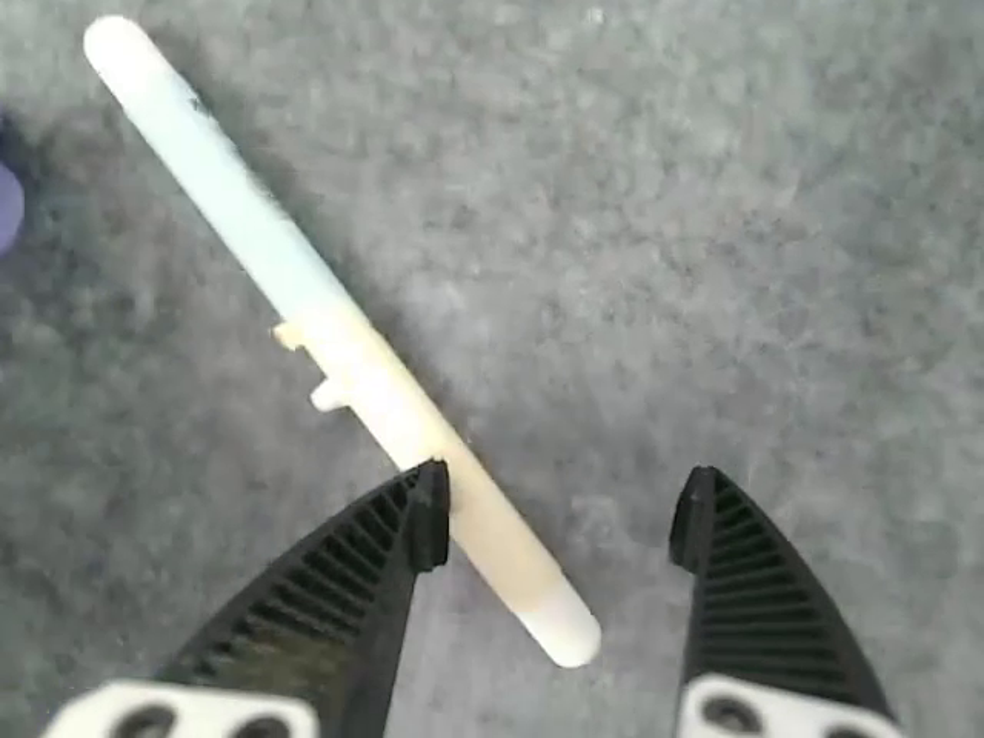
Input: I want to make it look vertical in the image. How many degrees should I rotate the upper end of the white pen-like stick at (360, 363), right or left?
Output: turn it 39 degrees right
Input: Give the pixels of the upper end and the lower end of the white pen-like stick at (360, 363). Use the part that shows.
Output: (89, 26) and (594, 655)
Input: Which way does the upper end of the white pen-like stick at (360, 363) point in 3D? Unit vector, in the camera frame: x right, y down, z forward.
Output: [-0.63, -0.78, 0.03]
